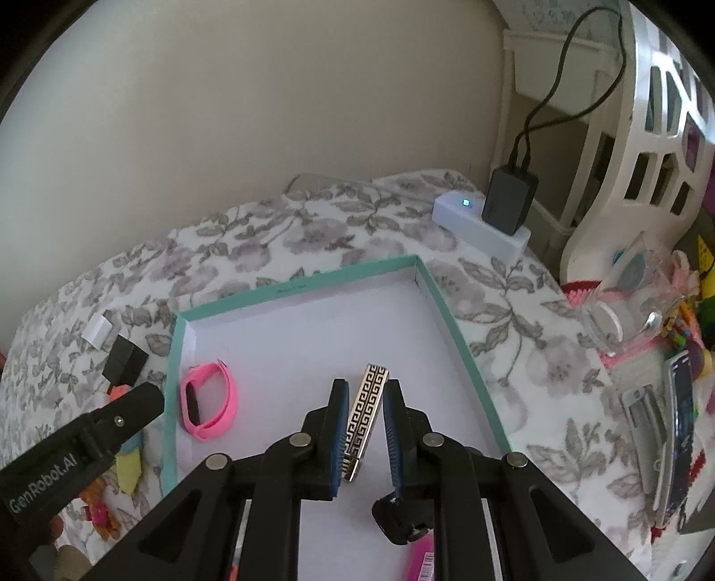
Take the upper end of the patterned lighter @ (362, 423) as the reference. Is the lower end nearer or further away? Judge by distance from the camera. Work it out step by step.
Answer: Ends: lower (345, 480); upper (378, 365)
Axis, upper to lower (right, down, forward): (-0.27, 0.72, -0.64)
Result: Nearer.
